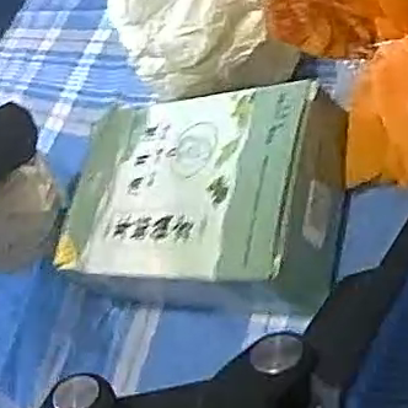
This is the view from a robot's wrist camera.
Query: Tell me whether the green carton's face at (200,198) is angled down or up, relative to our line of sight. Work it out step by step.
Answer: Normal (right, down, forward): x=-0.64, y=-0.44, z=-0.63
Result: Up
